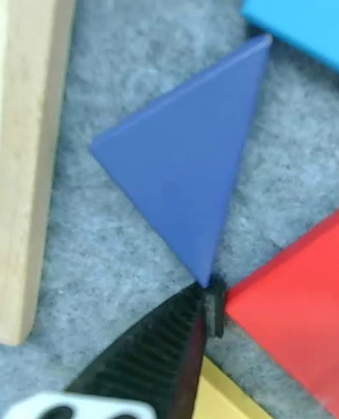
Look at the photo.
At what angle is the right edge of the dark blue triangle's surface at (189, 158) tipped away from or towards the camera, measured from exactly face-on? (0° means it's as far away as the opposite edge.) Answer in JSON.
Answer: {"direction": "towards", "degrees": 8}
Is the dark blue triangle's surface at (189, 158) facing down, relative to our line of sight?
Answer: yes
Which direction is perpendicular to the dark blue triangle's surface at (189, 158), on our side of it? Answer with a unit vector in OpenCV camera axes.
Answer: x=-0.17, y=0.41, z=-0.90
